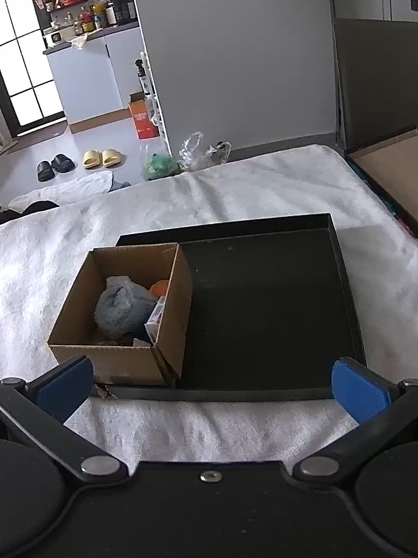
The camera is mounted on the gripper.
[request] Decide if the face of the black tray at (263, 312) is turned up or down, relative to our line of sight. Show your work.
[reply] Normal (right, down, forward): [-0.17, -0.71, -0.69]
Result: Up
